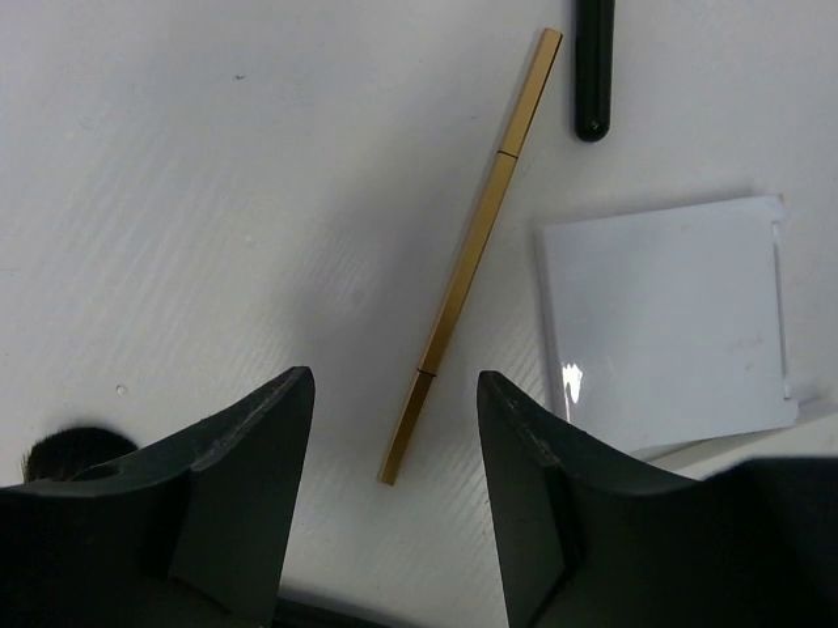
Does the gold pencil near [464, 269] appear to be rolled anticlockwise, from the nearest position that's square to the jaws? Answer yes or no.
No
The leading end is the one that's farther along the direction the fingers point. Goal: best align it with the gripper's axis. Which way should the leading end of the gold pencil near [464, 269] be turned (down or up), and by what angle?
Turn it 46 deg down
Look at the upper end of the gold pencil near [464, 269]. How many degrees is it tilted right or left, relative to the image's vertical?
20 deg right
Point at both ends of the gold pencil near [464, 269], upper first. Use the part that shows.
[553, 30] and [384, 483]
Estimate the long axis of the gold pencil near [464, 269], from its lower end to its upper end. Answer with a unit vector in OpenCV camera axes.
x=0.34, y=-0.93, z=-0.09
